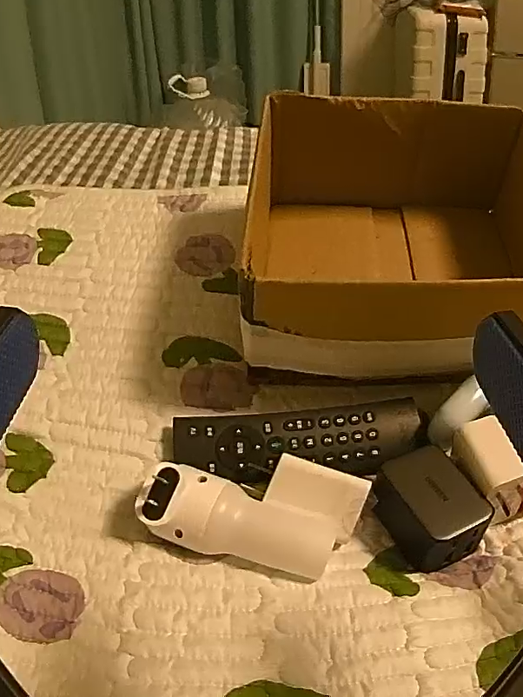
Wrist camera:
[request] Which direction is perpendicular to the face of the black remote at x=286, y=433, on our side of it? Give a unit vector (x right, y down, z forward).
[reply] [0.09, -0.37, -0.92]
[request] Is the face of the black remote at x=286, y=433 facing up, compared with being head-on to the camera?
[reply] Yes.
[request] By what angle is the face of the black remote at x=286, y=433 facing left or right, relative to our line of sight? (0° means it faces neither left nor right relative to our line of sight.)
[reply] 8 degrees right.
